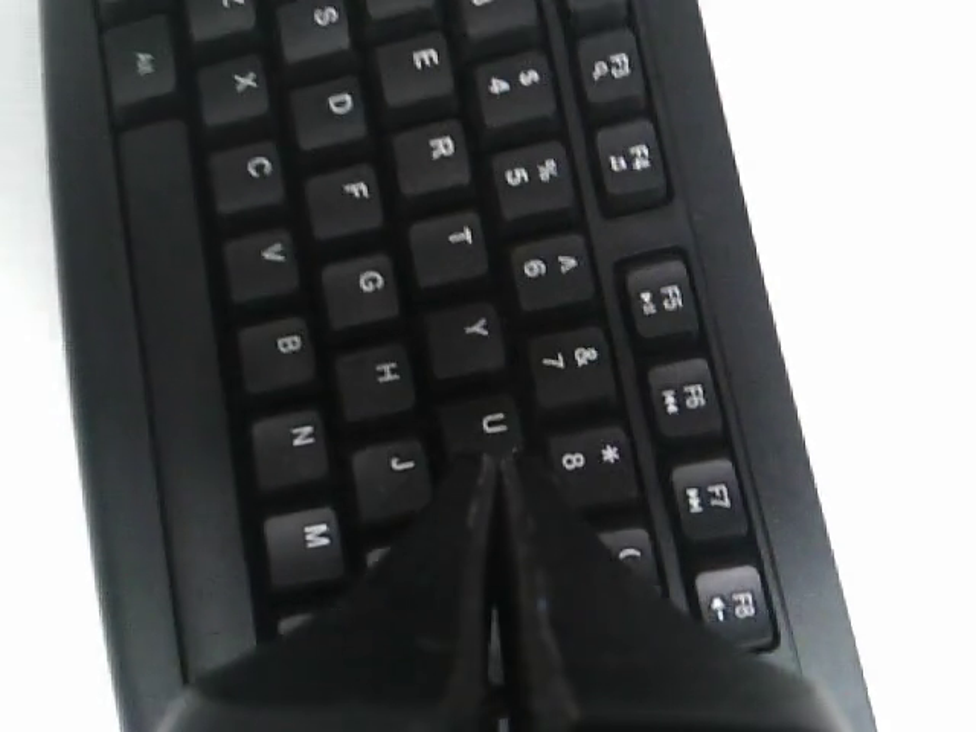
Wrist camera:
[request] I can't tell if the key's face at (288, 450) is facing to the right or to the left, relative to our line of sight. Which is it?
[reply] left
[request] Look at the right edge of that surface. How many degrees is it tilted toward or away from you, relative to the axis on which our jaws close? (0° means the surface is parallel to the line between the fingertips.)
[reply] toward by 8 degrees
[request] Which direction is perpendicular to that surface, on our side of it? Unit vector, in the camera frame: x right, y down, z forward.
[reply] [-0.12, -0.05, -0.99]
